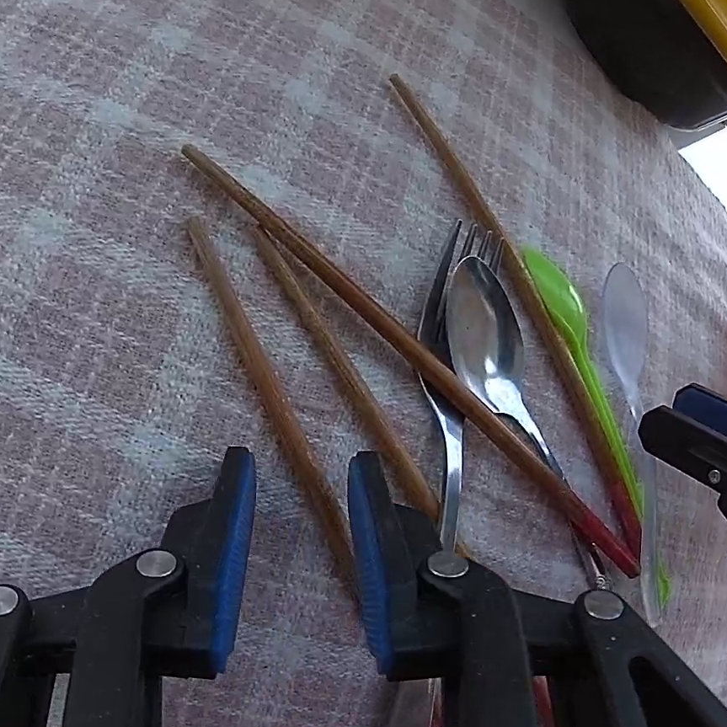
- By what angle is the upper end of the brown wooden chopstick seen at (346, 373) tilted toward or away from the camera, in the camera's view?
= toward the camera by 9 deg
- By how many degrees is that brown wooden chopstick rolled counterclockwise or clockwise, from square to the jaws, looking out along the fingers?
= counterclockwise by 33 deg
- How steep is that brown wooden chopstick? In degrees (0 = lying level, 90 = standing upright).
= 1 deg
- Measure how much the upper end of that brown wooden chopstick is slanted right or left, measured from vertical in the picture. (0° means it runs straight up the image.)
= left by 32 deg
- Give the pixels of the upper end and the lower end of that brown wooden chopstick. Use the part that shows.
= (253, 226) and (436, 520)
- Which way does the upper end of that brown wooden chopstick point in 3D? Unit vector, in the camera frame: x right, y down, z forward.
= [-0.52, -0.84, -0.14]
